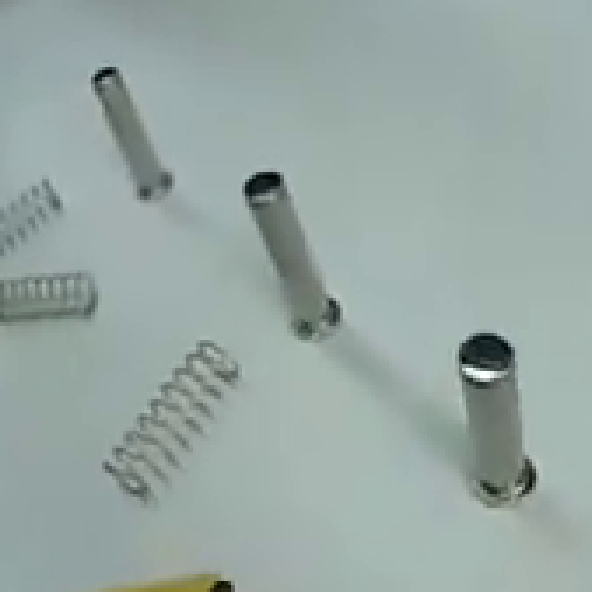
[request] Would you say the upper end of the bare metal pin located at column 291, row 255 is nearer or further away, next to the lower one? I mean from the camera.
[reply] Nearer.
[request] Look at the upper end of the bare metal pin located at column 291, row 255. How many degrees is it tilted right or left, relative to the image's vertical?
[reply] Left by 22°.
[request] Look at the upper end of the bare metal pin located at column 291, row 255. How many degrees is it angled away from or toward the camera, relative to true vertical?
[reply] Toward the camera by 1°.
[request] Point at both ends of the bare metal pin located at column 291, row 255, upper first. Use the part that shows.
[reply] column 259, row 173 and column 323, row 336
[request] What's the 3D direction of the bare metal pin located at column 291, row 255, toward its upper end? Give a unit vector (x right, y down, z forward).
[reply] (-0.27, -0.64, -0.72)
